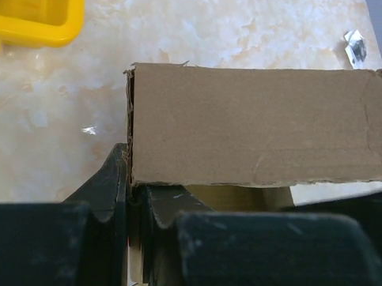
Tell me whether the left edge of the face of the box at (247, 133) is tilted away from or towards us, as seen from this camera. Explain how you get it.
Normal (right, down, forward): (0.13, -0.62, -0.77)
Result: Towards us
